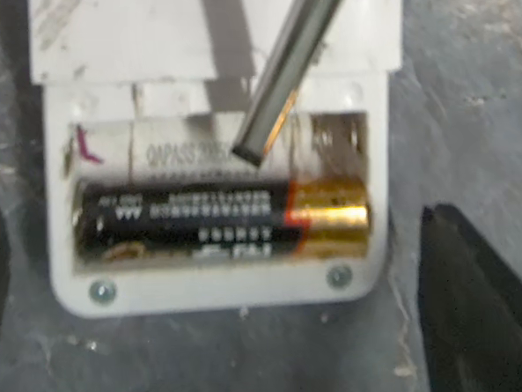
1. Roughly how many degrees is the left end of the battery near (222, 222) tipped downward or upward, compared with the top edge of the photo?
downward by 2 degrees
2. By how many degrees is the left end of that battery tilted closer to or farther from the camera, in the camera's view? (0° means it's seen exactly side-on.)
closer to the camera by 4 degrees
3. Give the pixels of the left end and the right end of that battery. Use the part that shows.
(75, 227) and (371, 217)
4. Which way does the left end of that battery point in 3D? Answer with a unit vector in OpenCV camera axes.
[-0.99, 0.04, -0.12]
